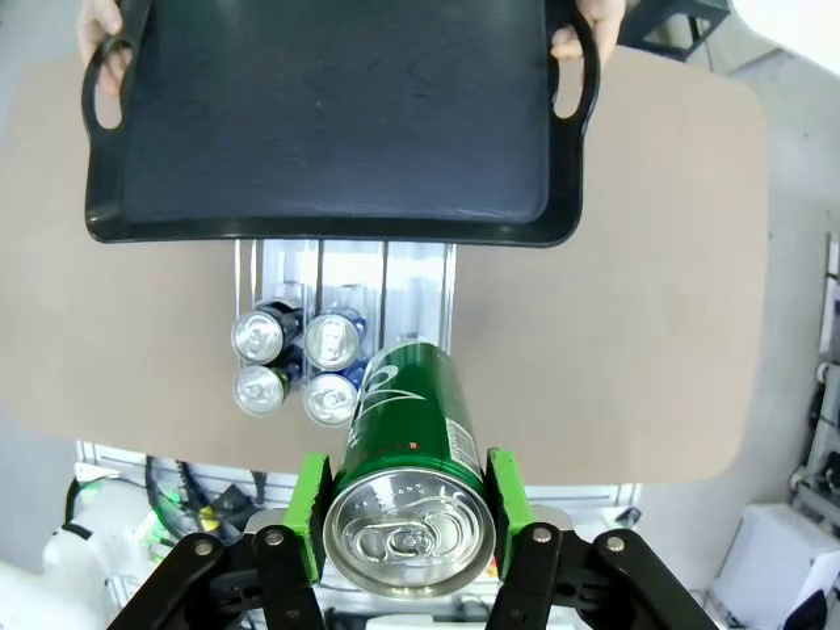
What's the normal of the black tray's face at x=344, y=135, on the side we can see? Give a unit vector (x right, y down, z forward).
(0.00, 0.14, -0.99)
